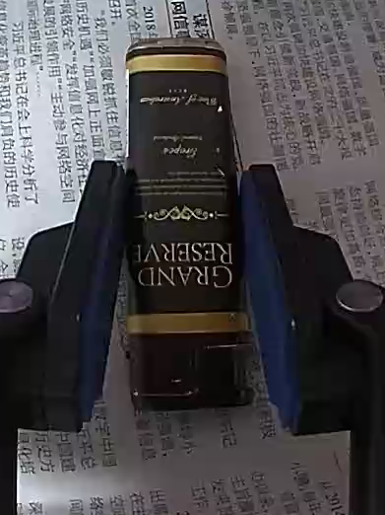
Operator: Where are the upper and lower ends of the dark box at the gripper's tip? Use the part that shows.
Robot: column 177, row 38 and column 195, row 410
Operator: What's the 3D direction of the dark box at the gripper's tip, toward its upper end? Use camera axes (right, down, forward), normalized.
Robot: x=-0.05, y=-0.99, z=0.11
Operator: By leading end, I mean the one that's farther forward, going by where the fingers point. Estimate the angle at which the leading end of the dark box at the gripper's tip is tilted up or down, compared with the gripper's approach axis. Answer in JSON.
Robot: {"direction": "up", "degrees": 46}
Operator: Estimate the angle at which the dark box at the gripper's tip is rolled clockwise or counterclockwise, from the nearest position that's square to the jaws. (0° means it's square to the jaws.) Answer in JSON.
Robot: {"direction": "counterclockwise", "degrees": 3}
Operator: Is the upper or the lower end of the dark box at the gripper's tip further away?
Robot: Upper.
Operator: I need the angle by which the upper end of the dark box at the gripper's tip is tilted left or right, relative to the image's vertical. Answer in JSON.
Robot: {"direction": "left", "degrees": 3}
